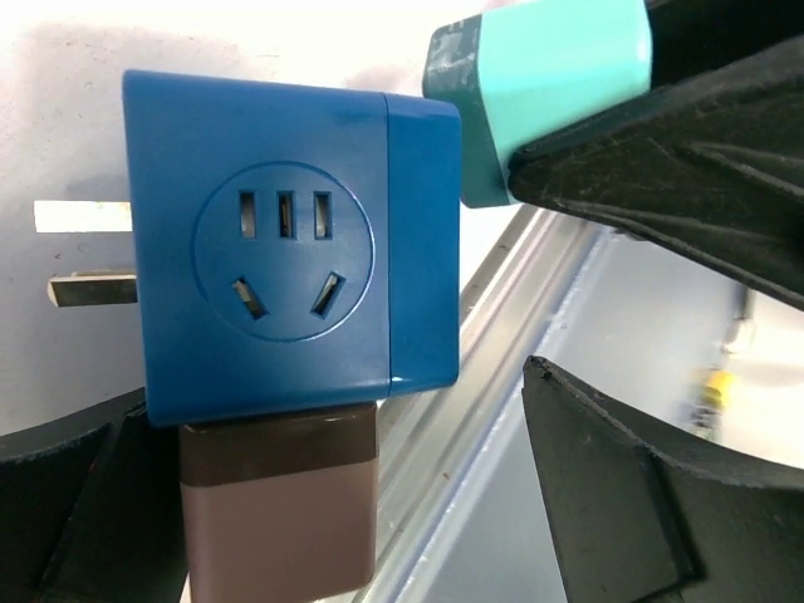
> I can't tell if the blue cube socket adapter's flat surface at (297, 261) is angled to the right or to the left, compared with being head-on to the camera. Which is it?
right
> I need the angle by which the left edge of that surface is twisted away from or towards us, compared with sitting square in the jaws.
22° towards
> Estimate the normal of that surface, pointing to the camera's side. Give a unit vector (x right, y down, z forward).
(0.37, 0.11, -0.92)
